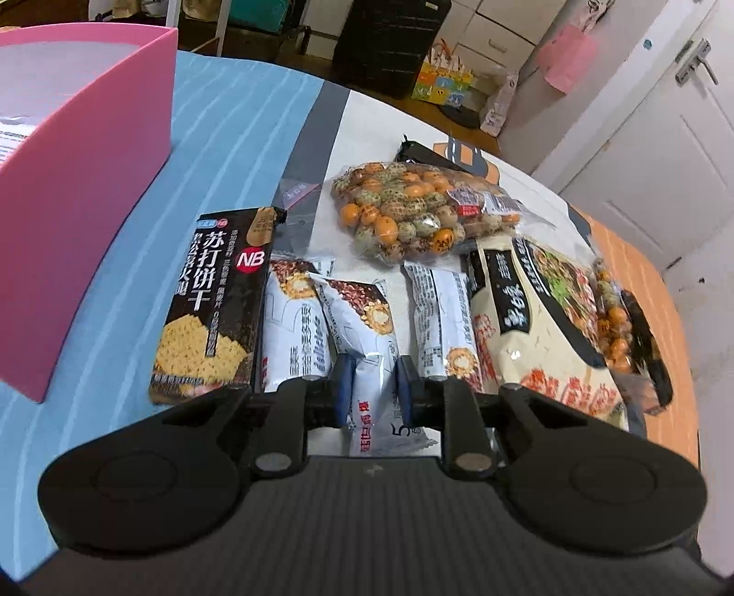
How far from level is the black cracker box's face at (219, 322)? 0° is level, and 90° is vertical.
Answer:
16°
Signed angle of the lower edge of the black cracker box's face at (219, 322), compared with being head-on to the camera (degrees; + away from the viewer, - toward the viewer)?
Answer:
-33
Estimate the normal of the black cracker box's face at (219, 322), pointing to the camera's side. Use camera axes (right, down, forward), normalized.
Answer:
[0.05, -0.58, -0.81]
